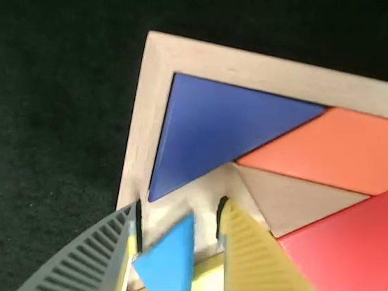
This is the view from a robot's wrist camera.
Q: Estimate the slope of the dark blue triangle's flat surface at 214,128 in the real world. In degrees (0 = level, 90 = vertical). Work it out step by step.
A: Normal (right, down, forward): [0.02, 0.35, -0.94]
Up: [0.03, 0.34, -0.94]
Result: 1 degree
